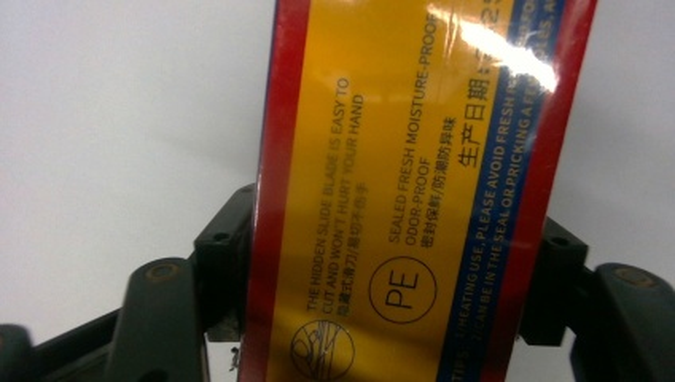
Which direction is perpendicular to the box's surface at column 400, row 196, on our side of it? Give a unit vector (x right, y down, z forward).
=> [-0.11, 0.19, -0.98]
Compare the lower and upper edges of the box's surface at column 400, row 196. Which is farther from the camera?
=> The lower edge
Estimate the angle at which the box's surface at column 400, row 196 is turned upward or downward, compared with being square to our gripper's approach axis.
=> 7 degrees upward
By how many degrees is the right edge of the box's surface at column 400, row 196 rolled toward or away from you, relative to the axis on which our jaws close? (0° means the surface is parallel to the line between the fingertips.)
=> 6 degrees toward me
